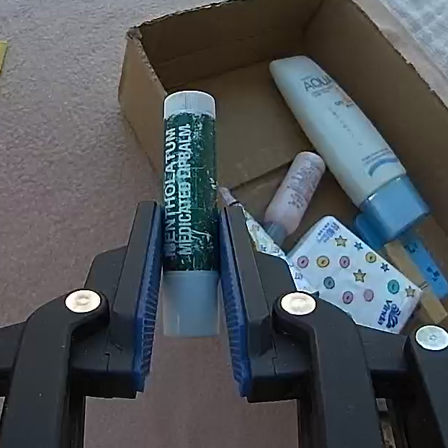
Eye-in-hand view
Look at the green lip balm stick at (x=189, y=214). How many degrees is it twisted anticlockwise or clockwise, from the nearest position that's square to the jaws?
1 degree clockwise.
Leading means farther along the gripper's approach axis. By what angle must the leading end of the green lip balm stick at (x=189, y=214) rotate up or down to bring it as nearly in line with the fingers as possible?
Turn it 49 degrees down.
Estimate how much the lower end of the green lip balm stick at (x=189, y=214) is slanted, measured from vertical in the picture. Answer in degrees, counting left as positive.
0
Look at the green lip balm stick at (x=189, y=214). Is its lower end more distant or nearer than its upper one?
Nearer.
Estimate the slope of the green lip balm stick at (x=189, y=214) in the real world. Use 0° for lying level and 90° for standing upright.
12 degrees.
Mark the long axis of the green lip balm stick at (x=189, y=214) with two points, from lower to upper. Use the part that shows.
(x=188, y=336) and (x=190, y=91)
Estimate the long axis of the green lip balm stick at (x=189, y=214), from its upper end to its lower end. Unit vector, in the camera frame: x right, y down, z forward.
(0.02, 0.99, -0.17)
